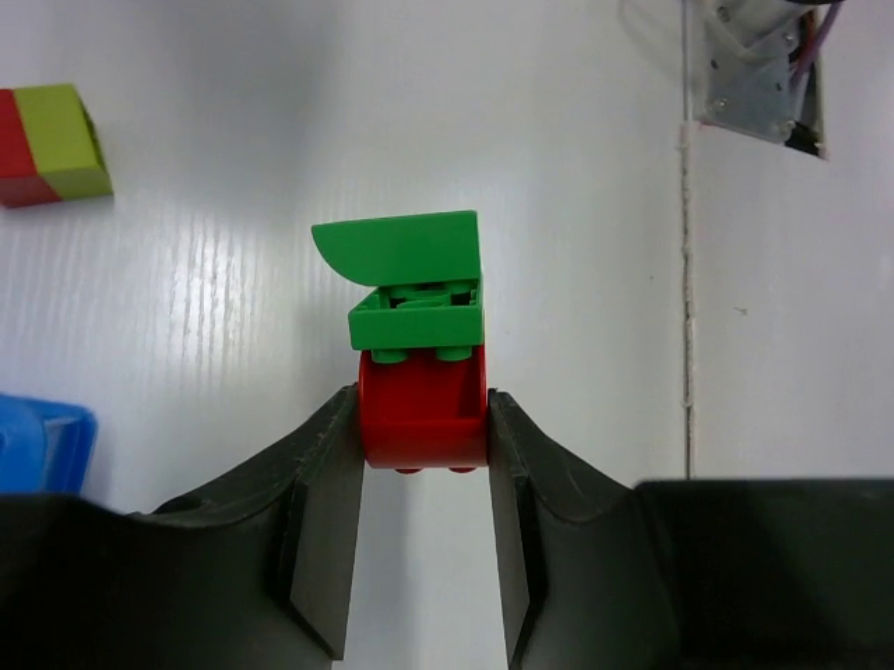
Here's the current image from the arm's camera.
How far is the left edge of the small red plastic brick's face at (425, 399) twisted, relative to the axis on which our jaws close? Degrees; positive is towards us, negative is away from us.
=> -3
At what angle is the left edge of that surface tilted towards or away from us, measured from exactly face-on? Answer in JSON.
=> {"direction": "away", "degrees": 6}
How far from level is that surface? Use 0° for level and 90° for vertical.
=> 25 deg
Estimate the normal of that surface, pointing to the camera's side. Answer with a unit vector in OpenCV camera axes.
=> [-0.07, -0.07, -1.00]
